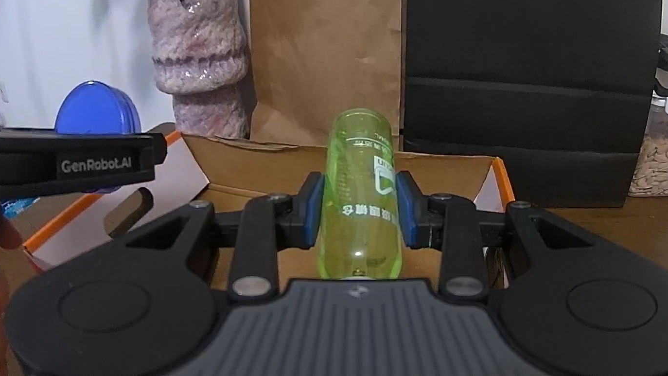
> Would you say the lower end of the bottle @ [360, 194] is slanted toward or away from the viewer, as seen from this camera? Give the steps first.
Ends: lower [359, 279]; upper [361, 109]
Axis, upper to lower (right, down, forward): x=-0.06, y=0.79, z=-0.61
Result: toward
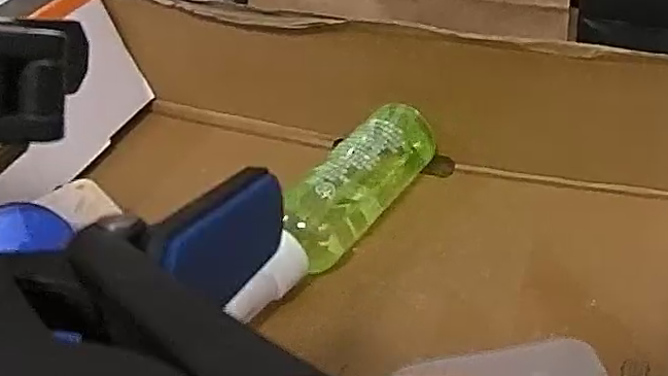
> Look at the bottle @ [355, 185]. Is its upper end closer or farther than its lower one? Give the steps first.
Ends: upper [416, 109]; lower [295, 261]
Axis, lower to upper (right, down, forward): x=0.55, y=-0.66, z=0.51
Result: farther
